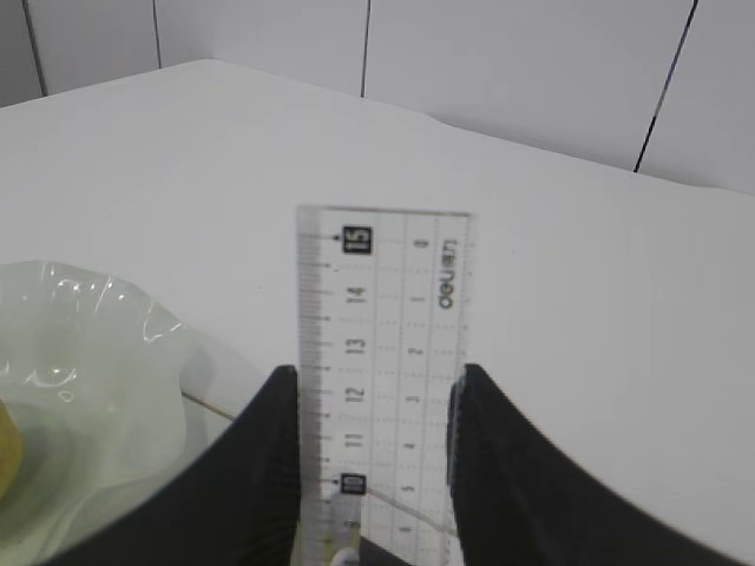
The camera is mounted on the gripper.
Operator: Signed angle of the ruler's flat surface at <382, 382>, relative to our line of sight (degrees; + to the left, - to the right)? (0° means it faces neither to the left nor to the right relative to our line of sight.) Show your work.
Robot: Normal (right, down, forward): (-0.07, 0.34, -0.94)
Result: 4
